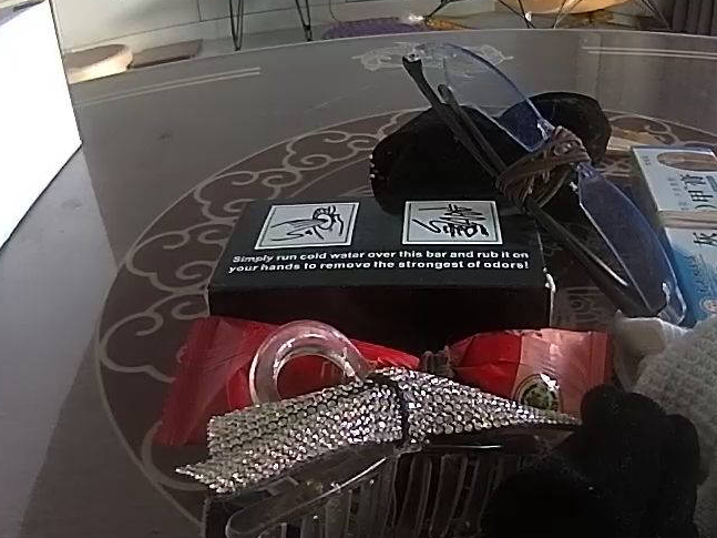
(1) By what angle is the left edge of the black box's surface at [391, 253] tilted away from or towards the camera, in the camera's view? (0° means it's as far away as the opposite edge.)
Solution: 6° away from the camera
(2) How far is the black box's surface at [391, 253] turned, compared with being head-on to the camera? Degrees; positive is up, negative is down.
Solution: 55
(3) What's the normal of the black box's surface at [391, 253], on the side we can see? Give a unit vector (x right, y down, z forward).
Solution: (-0.09, -0.81, -0.59)
